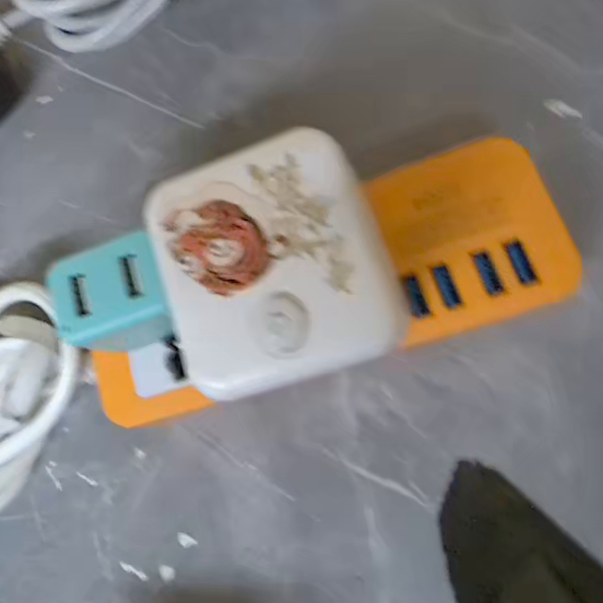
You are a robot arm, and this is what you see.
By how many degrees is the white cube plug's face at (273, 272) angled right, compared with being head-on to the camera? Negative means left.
-8
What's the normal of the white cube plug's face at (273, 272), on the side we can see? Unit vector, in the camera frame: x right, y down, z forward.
(-0.11, -0.07, -0.99)
